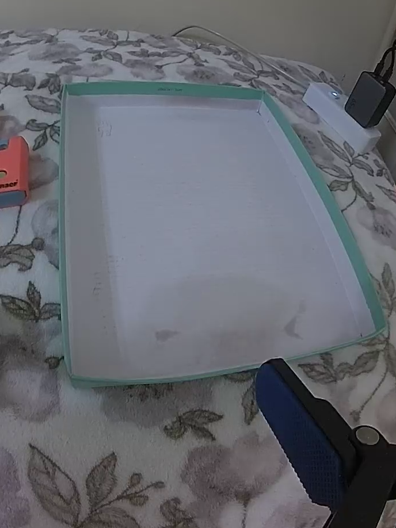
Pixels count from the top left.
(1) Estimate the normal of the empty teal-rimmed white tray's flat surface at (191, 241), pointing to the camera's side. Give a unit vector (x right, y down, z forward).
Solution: (0.23, -0.51, -0.83)
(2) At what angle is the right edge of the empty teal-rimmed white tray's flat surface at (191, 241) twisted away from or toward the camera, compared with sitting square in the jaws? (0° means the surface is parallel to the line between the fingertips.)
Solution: 0 degrees
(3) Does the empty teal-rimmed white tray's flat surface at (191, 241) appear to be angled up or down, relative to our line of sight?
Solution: up
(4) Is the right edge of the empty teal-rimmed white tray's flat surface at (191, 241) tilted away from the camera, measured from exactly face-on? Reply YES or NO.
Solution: YES
